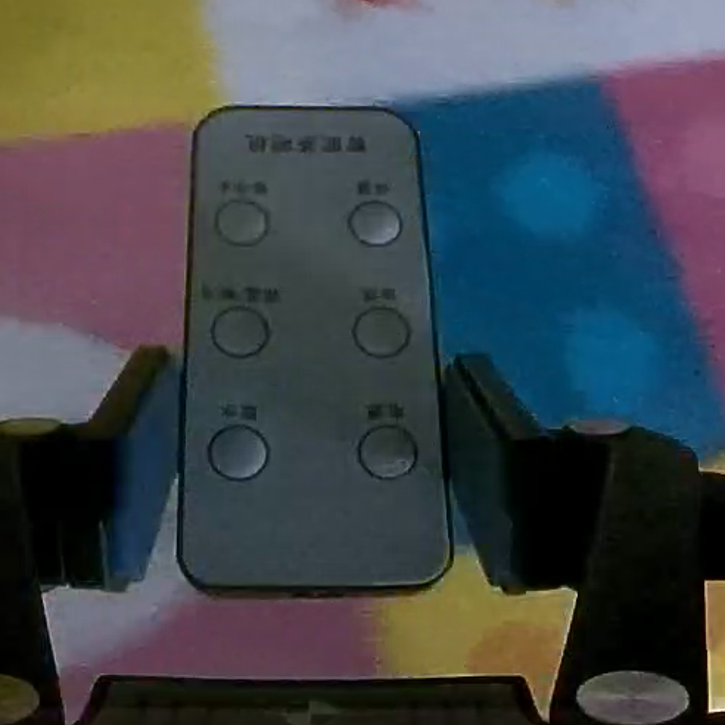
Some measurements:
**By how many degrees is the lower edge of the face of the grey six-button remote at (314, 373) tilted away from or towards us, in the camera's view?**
towards us by 16°

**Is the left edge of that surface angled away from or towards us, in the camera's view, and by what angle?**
towards us by 1°

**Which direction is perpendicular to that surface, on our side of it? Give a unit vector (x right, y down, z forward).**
[0.06, -0.28, -0.96]

